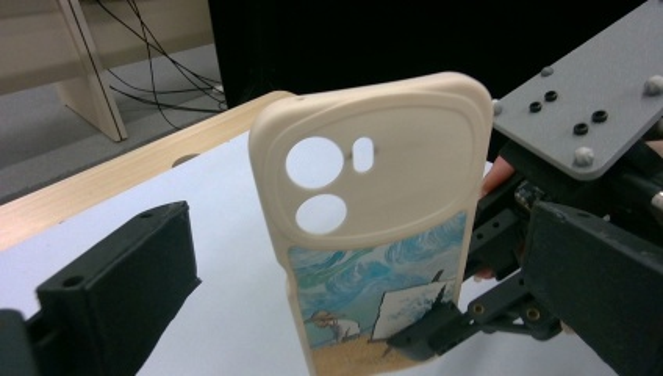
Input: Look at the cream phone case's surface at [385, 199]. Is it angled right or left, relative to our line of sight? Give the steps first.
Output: Normal (right, down, forward): (0.17, 0.53, -0.83)
Result: right
